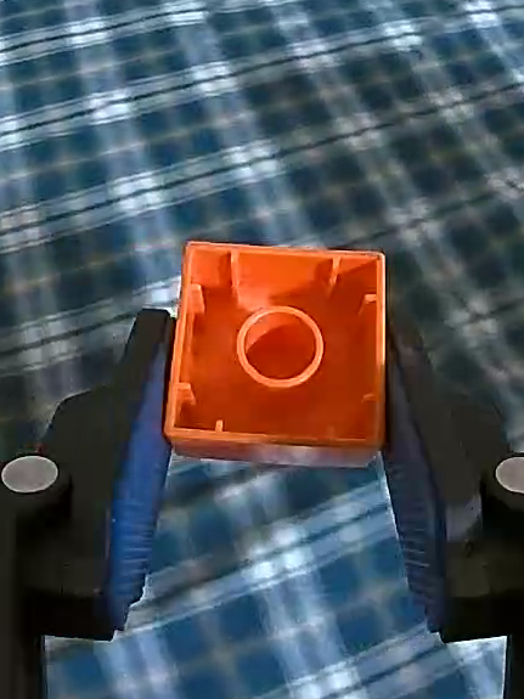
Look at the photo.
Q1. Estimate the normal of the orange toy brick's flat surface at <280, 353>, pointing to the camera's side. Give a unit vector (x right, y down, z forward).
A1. [-0.04, -0.23, -0.97]

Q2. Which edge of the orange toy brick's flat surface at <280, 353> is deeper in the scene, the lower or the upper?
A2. the upper edge

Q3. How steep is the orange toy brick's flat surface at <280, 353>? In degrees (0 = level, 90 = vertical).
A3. 13 degrees

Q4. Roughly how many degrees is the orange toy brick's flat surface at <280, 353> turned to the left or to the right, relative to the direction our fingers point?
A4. 4 degrees to the left

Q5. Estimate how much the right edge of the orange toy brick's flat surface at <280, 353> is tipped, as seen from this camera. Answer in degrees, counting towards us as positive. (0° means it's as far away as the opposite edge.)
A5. 1

